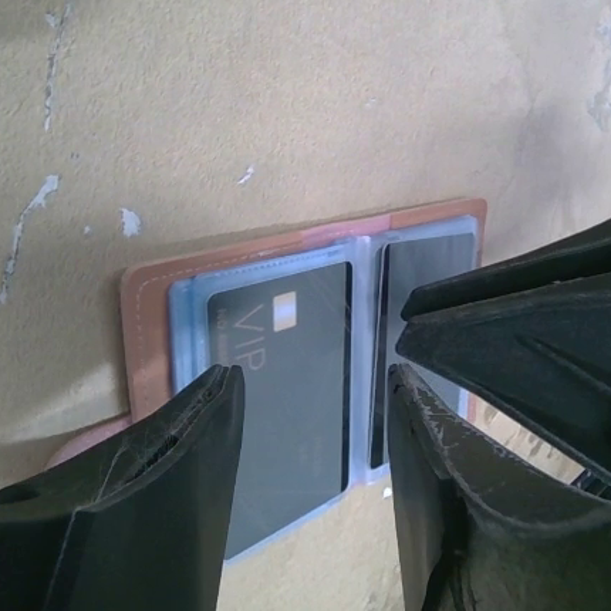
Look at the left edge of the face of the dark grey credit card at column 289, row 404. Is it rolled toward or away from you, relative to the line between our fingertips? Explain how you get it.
Normal (right, down, forward): [0.65, 0.23, -0.73]
Line between the fingertips: [1.00, 0.01, -0.06]
Result: toward me

